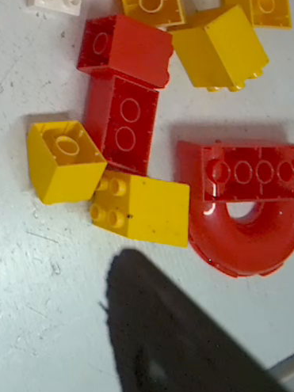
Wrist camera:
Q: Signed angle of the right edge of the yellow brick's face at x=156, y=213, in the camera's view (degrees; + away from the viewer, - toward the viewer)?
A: 39
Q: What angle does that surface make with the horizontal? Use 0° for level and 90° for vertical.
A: 1 degree
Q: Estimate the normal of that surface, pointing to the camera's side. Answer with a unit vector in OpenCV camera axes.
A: x=0.62, y=0.11, z=-0.78
